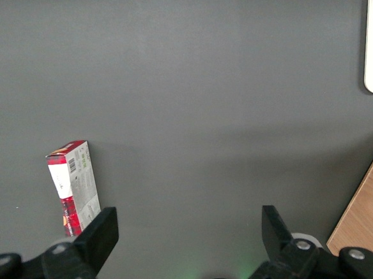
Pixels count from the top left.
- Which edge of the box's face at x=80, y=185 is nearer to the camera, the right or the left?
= Left.
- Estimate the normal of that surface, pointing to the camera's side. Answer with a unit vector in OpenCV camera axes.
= [0.99, -0.05, -0.10]
